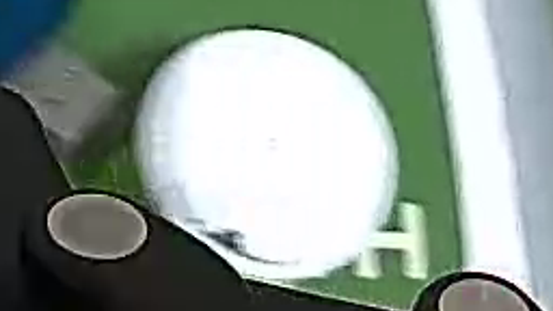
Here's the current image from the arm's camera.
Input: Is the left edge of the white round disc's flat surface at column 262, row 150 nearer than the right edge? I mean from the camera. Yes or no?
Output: Yes
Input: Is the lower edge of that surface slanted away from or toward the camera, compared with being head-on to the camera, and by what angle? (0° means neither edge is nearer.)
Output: 28 deg toward
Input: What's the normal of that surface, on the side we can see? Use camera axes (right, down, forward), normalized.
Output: (0.38, -0.43, -0.82)
